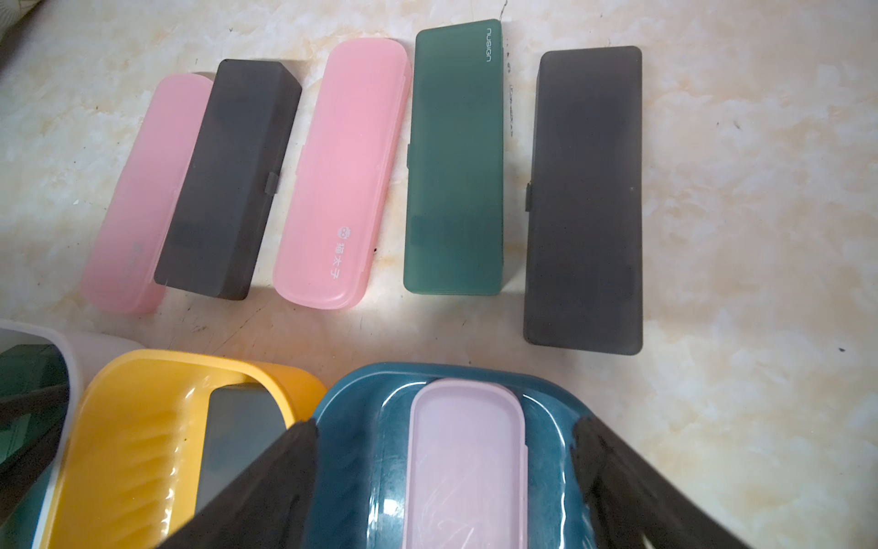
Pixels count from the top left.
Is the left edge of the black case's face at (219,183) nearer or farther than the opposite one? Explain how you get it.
Normal (right, down, forward): x=-0.17, y=-0.18, z=-0.97
Result: farther
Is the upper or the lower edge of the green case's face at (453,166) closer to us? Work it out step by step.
Normal (right, down, forward): x=-0.21, y=-0.16, z=-0.96
Result: lower
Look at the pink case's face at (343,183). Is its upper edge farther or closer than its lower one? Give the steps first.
Normal (right, down, forward): x=-0.19, y=-0.18, z=-0.96
Result: farther
